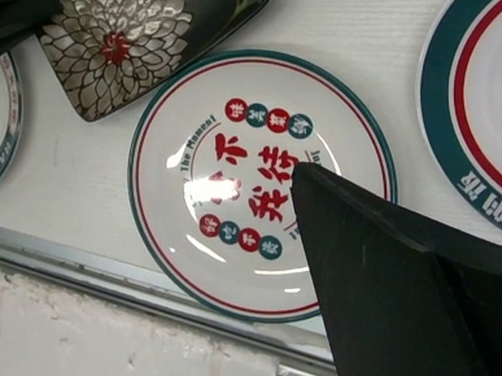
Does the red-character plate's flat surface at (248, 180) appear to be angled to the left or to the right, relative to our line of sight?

left

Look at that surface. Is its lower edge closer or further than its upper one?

further

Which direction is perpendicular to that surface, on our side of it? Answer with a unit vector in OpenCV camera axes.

[-0.28, 0.18, -0.94]

